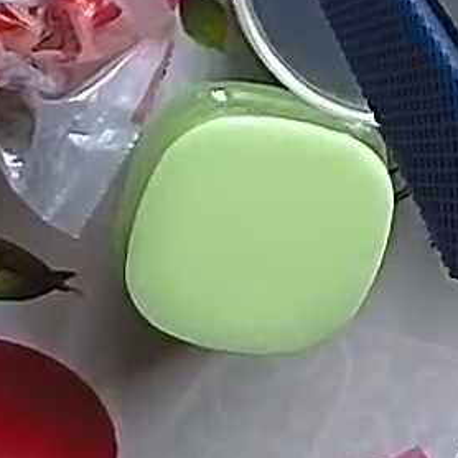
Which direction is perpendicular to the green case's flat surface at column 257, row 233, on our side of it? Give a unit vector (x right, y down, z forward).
x=0.04, y=0.22, z=-0.97
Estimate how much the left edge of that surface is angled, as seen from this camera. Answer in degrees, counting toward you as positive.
4
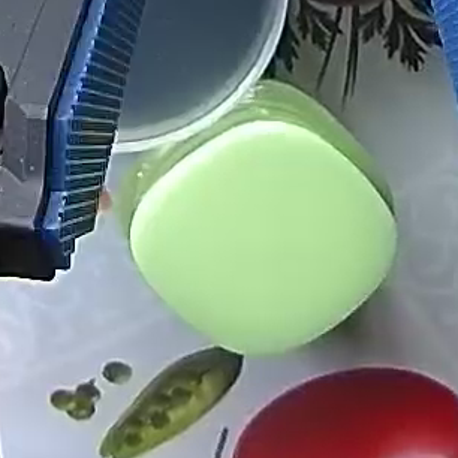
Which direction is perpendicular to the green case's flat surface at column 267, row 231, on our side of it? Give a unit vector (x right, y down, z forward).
x=0.03, y=0.27, z=-0.96
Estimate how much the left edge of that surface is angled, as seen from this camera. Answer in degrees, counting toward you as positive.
4
